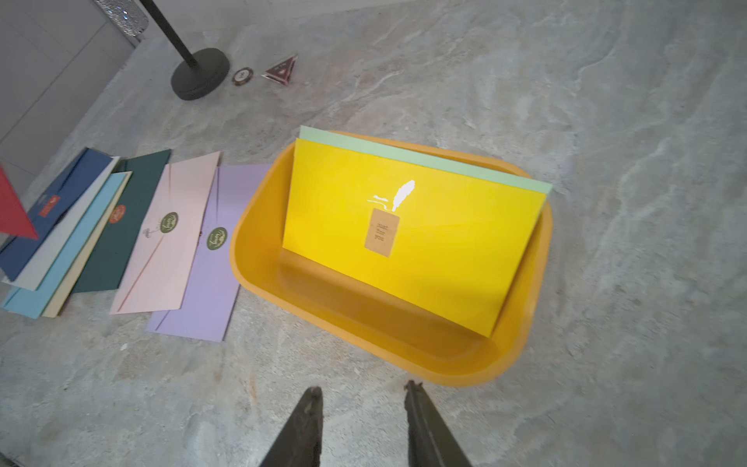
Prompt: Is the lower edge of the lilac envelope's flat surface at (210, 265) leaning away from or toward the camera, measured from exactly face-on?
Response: Toward

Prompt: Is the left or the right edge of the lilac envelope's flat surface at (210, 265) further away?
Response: The left edge

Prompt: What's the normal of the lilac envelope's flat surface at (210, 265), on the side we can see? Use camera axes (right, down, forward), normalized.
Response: x=-0.19, y=-0.45, z=-0.87

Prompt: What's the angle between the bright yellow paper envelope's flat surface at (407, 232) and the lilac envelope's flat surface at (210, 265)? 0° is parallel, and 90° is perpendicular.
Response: 42 degrees

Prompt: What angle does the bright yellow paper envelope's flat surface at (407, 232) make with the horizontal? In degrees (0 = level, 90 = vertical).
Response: 42 degrees

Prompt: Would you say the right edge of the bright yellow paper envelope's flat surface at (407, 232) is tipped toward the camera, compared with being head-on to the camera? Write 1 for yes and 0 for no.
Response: 1

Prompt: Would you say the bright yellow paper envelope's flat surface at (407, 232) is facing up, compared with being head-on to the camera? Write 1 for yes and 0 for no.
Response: 0

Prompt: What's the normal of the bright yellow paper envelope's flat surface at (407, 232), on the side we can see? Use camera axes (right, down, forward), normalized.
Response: x=-0.38, y=0.24, z=-0.89

